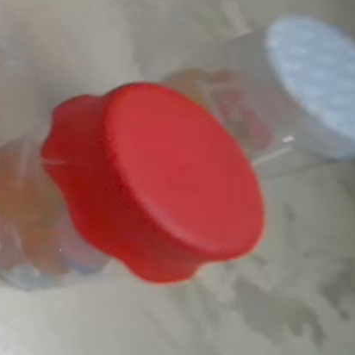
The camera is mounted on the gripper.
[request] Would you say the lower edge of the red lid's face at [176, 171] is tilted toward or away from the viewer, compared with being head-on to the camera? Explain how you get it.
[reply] Normal (right, down, forward): (0.70, -0.31, -0.64)
Result: toward the viewer
